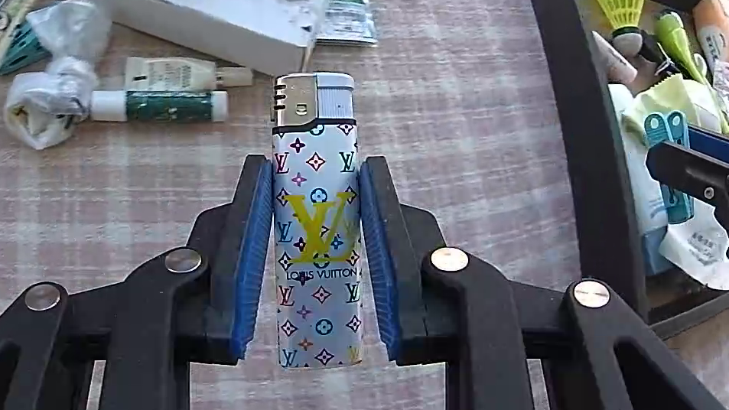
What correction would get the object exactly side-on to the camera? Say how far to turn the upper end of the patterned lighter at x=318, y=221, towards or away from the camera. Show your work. Ends: upper x=314, y=73; lower x=321, y=368
Axis, lower to upper (right, down, forward): x=-0.03, y=-0.99, z=-0.11
Result: turn it away from the camera by 9°
